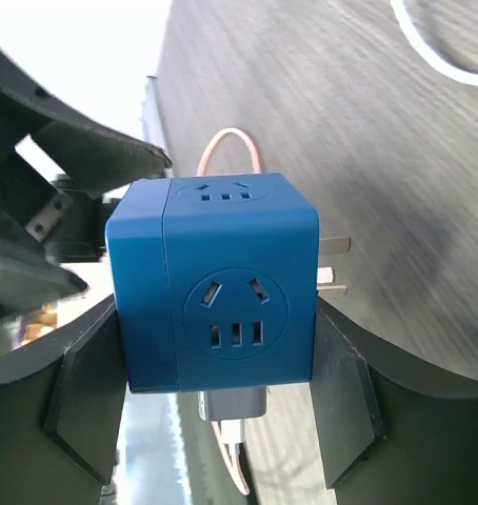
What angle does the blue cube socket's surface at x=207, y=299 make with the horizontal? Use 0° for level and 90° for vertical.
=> 74°
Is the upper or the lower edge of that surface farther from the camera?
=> lower
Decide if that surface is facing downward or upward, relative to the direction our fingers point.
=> up
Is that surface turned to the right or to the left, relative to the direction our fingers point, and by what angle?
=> 4° right
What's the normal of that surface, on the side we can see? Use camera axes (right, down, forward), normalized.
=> (0.09, 0.31, -0.95)
